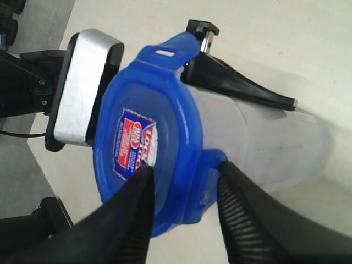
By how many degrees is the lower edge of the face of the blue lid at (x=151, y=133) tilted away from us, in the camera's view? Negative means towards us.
-1
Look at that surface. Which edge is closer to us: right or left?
the right edge
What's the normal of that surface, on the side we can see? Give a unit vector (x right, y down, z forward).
(-0.67, -0.02, -0.75)
